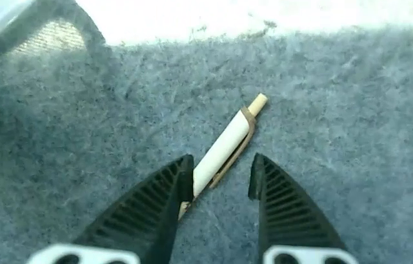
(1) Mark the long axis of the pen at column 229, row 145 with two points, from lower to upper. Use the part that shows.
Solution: column 192, row 198 and column 264, row 95
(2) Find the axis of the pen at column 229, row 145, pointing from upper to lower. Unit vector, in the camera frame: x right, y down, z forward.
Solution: x=-0.52, y=0.78, z=0.34
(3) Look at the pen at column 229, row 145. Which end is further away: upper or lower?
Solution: the lower end
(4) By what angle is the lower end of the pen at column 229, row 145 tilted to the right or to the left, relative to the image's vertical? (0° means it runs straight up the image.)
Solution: to the left by 35 degrees
